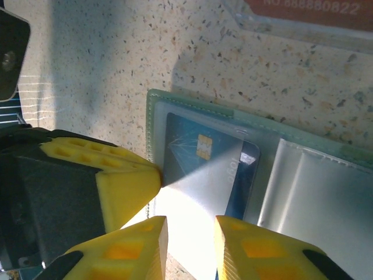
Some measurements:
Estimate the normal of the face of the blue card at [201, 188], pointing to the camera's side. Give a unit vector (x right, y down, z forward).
(-0.71, 0.20, -0.68)
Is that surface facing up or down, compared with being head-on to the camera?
Down
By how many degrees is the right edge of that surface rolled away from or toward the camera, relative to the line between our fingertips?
44 degrees toward
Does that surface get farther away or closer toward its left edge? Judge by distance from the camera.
Farther away
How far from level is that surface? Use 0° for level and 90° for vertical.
1 degree
